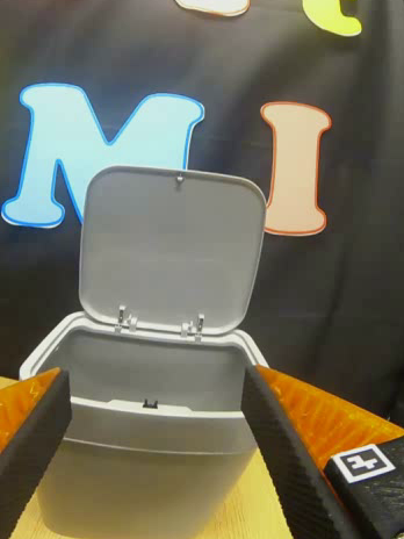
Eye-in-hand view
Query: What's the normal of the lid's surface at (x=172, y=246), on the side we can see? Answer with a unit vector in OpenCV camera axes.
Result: (0.15, 0.33, -0.93)
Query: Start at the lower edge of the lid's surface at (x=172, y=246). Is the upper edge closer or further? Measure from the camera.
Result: Closer
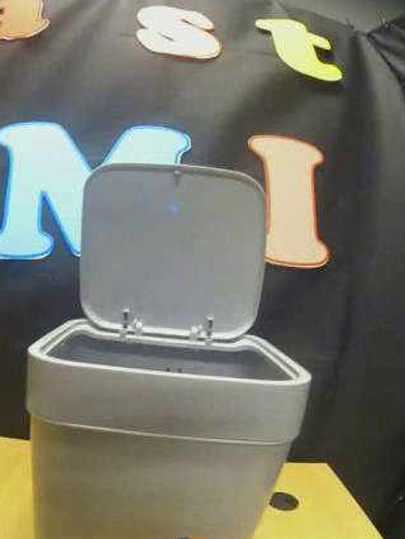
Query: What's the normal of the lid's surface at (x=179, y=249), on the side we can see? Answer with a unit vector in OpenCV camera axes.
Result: (0.18, 0.09, -0.98)
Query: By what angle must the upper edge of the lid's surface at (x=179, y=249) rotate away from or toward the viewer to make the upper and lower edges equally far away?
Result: Turn it 2° away from the viewer
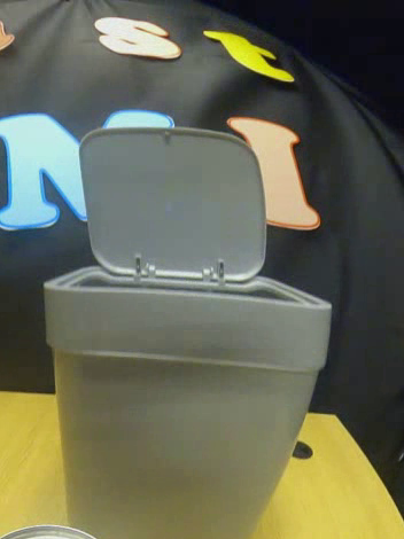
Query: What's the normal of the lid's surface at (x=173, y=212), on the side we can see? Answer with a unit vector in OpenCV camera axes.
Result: (0.18, 0.16, -0.97)
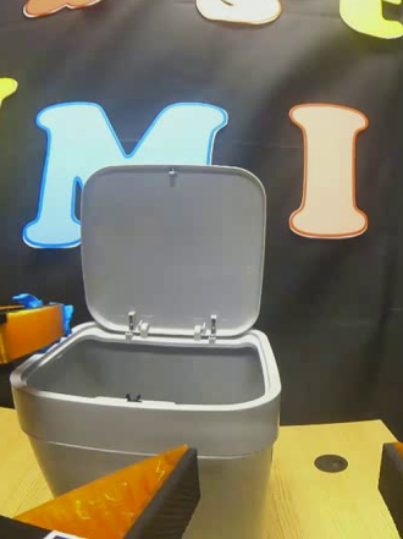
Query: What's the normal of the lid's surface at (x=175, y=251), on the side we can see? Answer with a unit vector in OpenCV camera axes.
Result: (0.00, 0.23, -0.97)
